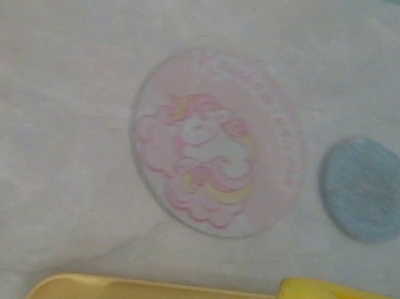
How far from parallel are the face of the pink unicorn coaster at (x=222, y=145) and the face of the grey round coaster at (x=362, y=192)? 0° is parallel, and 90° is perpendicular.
1 degree

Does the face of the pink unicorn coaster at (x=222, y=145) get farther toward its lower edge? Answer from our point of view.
No

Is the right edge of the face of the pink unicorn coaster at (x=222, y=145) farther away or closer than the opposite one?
Farther away

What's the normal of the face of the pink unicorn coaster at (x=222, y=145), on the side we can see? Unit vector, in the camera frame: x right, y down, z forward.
(0.50, -0.19, -0.84)

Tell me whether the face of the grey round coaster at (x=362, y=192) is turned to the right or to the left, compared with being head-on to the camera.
Right

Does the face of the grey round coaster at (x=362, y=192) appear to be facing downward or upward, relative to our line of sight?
Up

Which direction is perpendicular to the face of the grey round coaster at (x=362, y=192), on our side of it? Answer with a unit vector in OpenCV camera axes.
(0.49, -0.20, -0.85)

